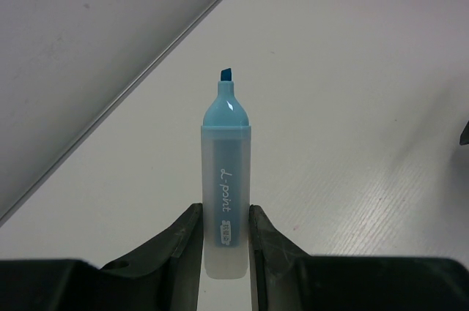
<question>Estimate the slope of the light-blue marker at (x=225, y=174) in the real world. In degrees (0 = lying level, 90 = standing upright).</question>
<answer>41°</answer>
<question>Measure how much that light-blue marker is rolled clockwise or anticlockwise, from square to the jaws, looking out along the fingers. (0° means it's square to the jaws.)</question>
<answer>clockwise by 2°</answer>
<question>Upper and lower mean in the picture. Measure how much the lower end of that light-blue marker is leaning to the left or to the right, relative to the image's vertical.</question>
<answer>0°</answer>
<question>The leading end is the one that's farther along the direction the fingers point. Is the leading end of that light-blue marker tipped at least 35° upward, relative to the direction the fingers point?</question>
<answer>yep</answer>
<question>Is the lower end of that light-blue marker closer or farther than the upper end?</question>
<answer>farther</answer>
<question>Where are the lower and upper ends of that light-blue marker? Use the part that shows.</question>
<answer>(x=225, y=278) and (x=226, y=69)</answer>
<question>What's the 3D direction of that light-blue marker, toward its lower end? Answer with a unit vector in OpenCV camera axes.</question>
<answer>(-0.01, 0.98, 0.18)</answer>
